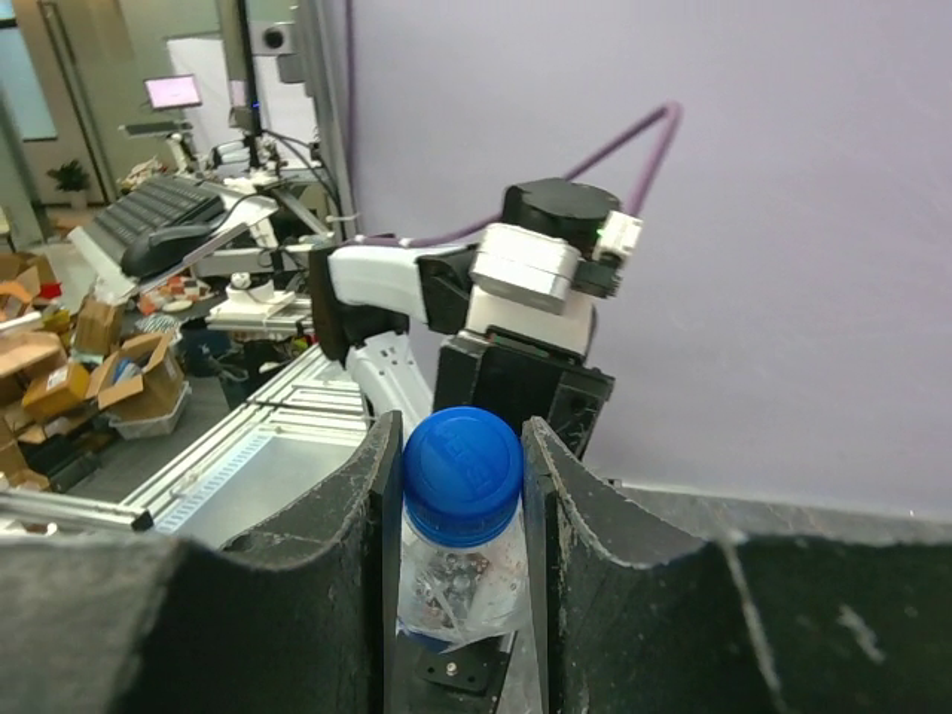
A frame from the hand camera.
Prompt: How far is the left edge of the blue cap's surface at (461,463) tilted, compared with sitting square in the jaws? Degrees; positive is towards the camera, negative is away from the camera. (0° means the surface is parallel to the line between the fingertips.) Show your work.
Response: Normal (right, down, forward): x=0.05, y=-0.39, z=-0.92
Line between the fingertips: x=1.00, y=-0.01, z=0.01
Result: 3

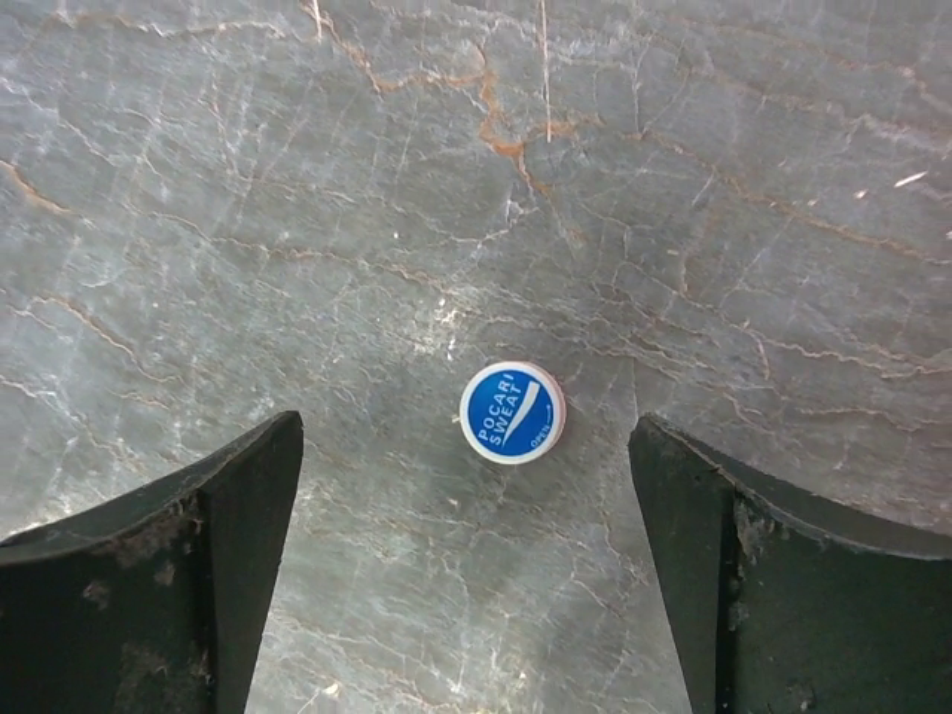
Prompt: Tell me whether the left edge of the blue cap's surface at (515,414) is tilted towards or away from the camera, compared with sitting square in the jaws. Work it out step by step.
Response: Normal (right, down, forward): x=-0.17, y=-0.06, z=-0.98
Line between the fingertips: x=1.00, y=-0.01, z=0.01
Result: away

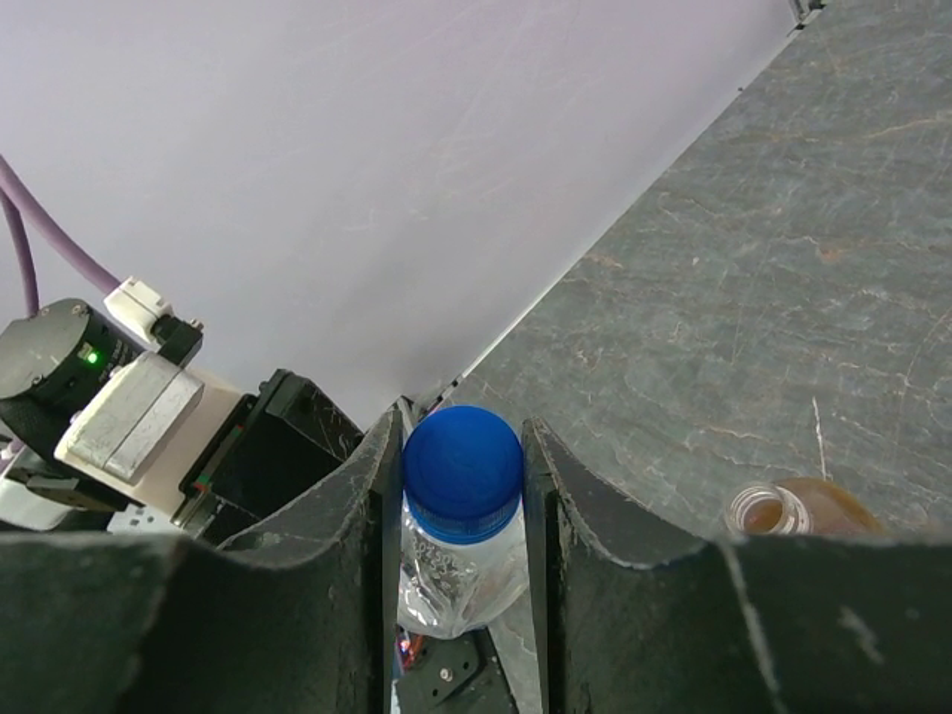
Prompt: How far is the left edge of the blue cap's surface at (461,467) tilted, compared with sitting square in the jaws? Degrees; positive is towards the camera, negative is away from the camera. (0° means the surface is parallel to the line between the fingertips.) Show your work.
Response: Normal (right, down, forward): x=0.03, y=-0.49, z=-0.87
Line between the fingertips: x=1.00, y=-0.01, z=0.01
Result: 1

